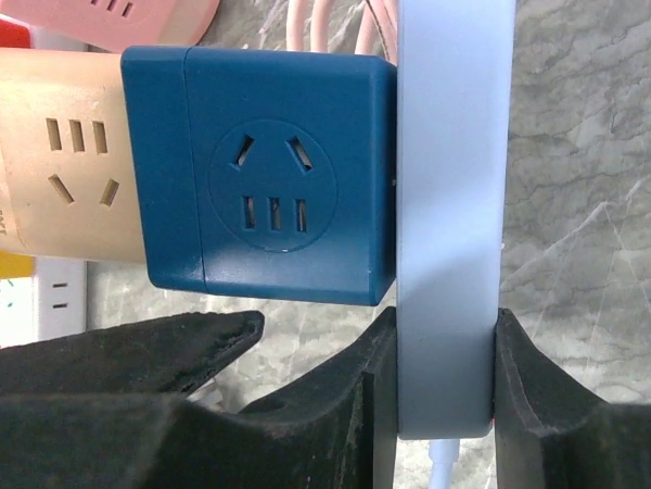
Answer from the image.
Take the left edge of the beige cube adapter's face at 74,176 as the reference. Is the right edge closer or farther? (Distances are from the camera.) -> Closer.
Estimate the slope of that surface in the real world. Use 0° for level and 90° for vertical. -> 22 deg.
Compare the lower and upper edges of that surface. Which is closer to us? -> The upper edge.
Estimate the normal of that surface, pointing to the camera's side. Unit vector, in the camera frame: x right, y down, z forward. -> (-0.34, 0.26, -0.90)
